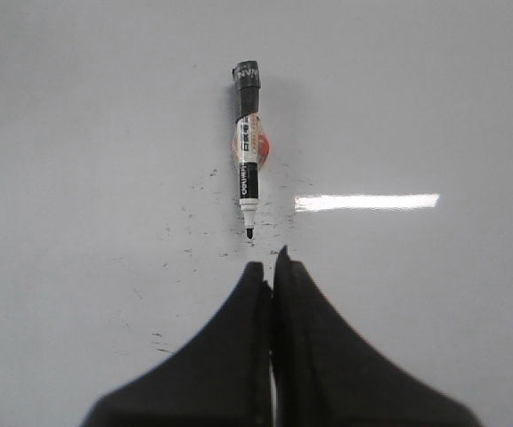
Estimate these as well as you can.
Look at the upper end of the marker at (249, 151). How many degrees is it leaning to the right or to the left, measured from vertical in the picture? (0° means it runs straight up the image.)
0°.
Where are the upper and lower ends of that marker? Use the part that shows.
(249, 60) and (248, 238)
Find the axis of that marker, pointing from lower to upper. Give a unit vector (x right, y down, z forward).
(0.00, -1.00, 0.04)
